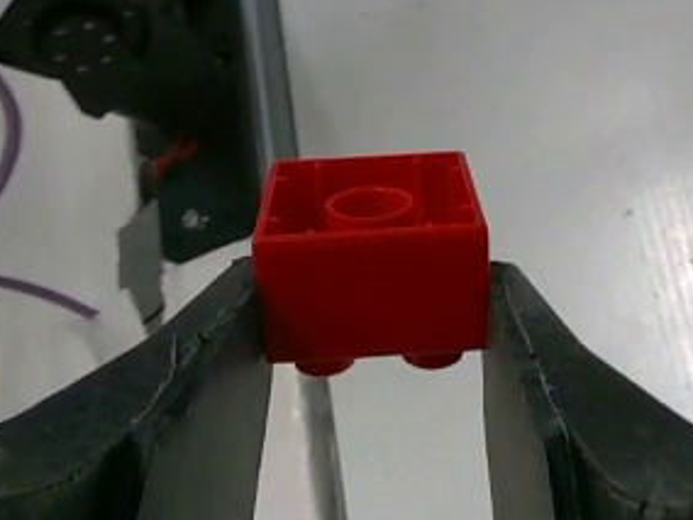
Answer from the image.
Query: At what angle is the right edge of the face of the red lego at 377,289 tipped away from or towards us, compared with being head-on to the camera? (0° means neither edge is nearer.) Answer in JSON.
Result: {"direction": "none", "degrees": 0}
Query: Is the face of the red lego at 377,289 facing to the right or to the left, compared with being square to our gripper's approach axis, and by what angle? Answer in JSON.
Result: {"direction": "right", "degrees": 3}
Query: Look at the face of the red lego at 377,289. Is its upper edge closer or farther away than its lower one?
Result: closer
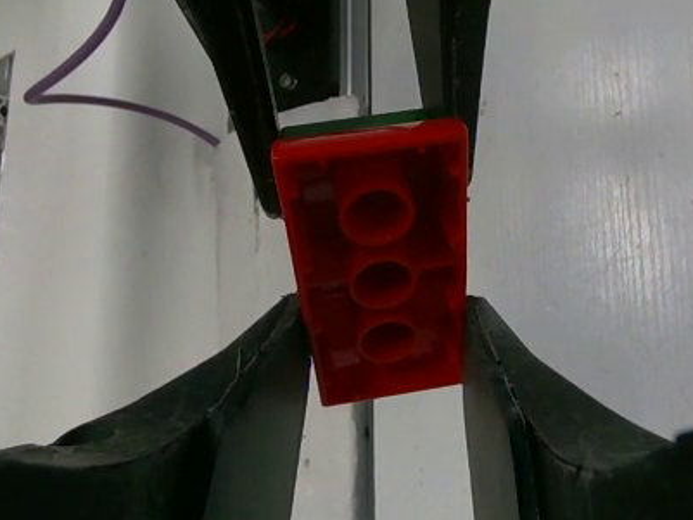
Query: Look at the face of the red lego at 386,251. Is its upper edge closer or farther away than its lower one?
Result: closer
